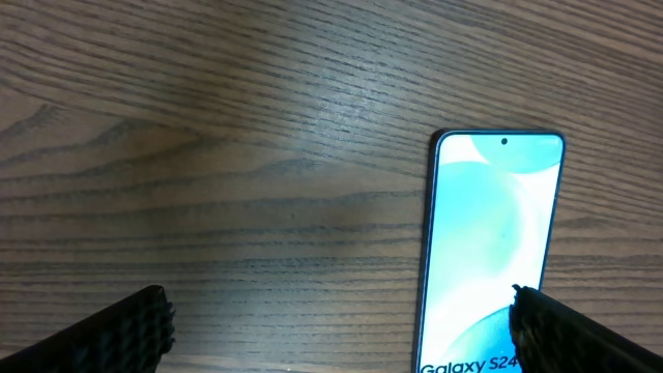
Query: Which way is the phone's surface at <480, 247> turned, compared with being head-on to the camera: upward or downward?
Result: down
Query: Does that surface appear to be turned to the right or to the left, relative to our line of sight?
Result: right
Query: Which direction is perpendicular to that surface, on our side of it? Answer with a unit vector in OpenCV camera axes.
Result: [0.13, 0.24, -0.96]
